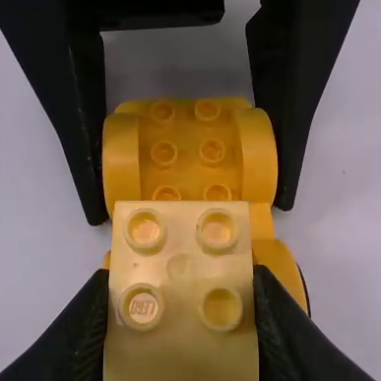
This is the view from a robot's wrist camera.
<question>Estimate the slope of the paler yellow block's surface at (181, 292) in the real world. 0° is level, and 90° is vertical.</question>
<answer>5 degrees.</answer>
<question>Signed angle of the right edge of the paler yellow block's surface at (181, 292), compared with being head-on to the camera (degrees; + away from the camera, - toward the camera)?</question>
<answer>-2</answer>
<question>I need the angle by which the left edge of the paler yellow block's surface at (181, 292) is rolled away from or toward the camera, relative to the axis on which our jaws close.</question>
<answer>Away from the camera by 2 degrees.</answer>
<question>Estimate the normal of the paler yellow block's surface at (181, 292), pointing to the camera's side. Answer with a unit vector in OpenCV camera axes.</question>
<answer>[-0.01, -0.27, -0.96]</answer>
